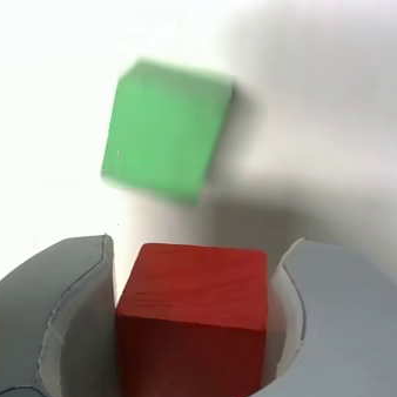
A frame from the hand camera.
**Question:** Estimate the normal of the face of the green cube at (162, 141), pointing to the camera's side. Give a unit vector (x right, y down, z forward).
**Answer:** [-0.09, 0.38, -0.92]

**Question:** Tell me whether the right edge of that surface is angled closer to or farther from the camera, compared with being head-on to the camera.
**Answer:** closer

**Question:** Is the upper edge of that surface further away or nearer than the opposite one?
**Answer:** nearer

